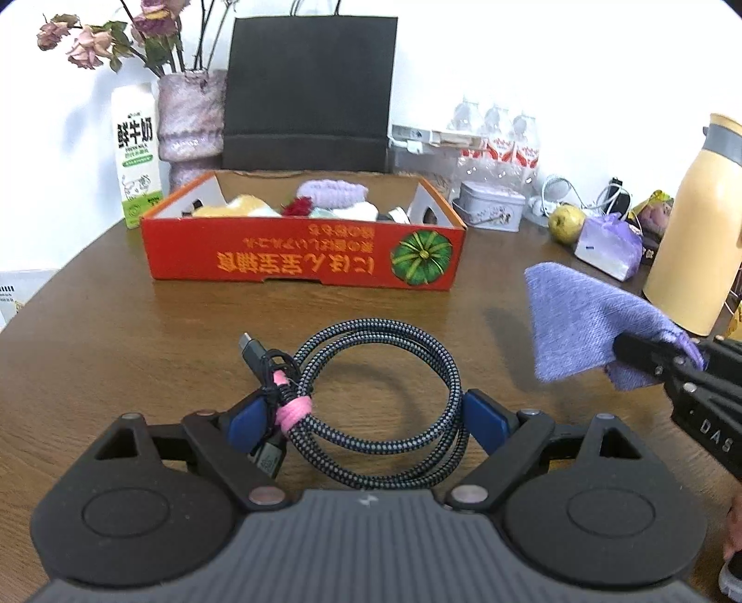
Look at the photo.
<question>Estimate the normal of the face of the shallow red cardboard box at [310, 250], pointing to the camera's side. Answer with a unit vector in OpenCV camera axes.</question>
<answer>[0.05, 0.57, -0.82]</answer>
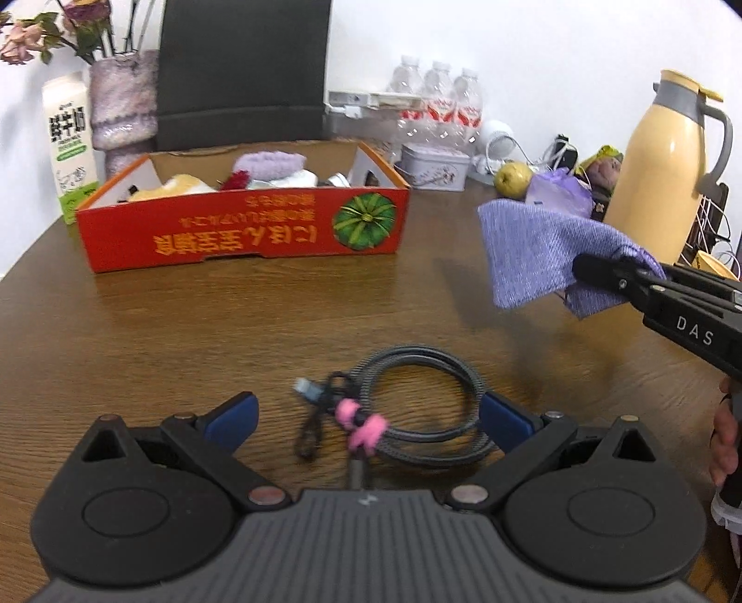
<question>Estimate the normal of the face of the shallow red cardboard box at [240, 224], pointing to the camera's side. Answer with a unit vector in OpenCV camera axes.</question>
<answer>[0.22, 0.63, -0.74]</answer>
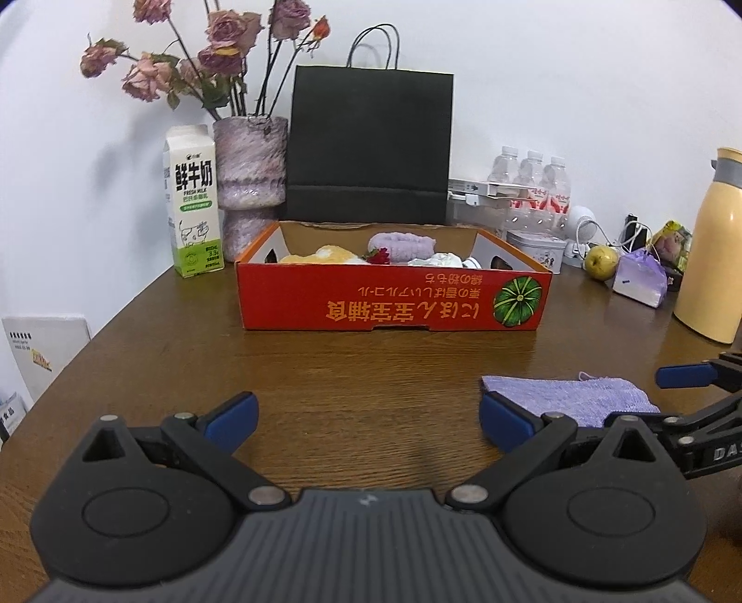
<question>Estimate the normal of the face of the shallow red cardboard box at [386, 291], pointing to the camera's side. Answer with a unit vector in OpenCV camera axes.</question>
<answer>[0.08, 0.44, -0.90]</answer>
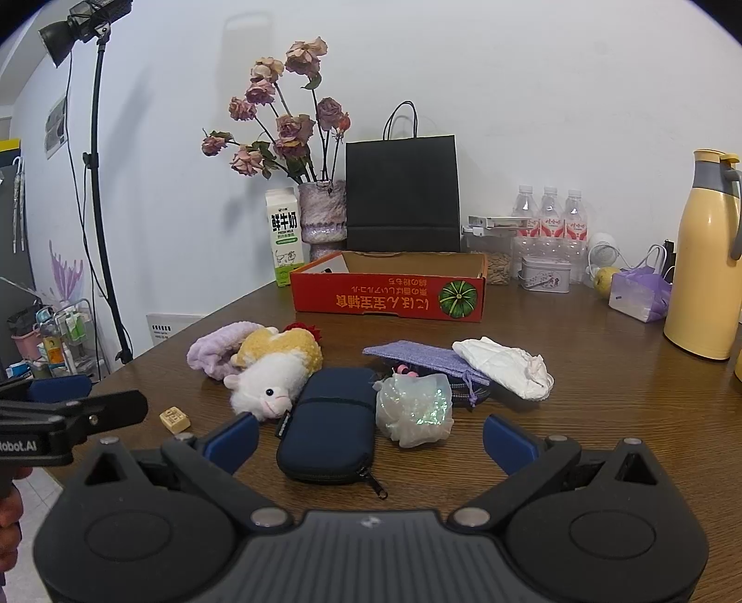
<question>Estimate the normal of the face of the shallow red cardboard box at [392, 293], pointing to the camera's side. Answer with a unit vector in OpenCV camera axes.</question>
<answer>[-0.31, 0.34, -0.89]</answer>
